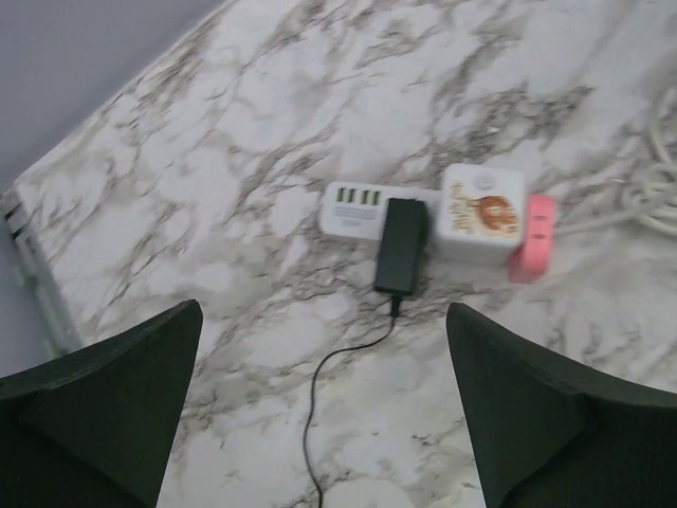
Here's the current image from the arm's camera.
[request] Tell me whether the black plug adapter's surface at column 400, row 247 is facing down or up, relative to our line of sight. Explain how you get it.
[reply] Normal (right, down, forward): x=-0.27, y=-0.16, z=-0.95
Result: Up
